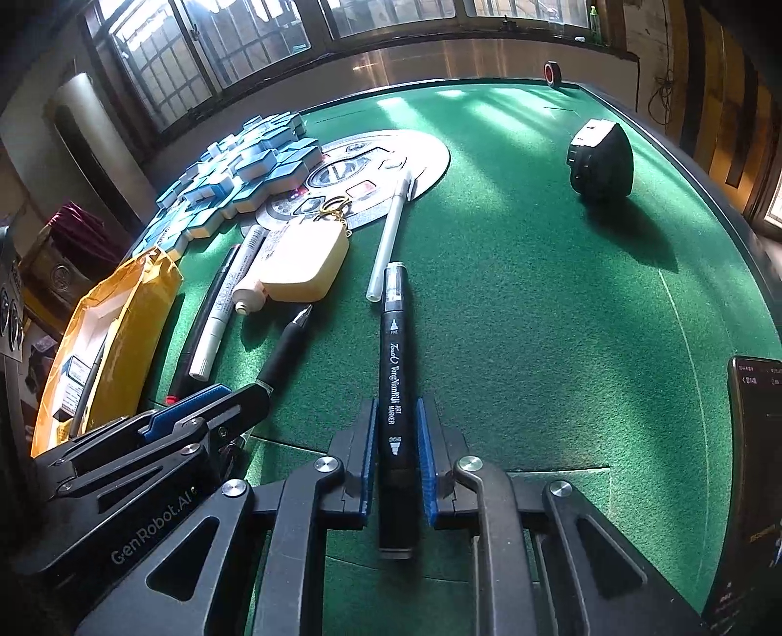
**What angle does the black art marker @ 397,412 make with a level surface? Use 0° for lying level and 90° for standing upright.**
4°

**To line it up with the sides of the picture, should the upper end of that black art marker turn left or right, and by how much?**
turn it right by 1°

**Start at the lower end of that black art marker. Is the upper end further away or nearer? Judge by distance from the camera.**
further away

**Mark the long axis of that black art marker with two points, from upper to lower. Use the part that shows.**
394,262 and 399,559

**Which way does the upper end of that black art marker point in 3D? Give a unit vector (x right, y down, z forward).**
x=-0.01, y=-0.77, z=0.64

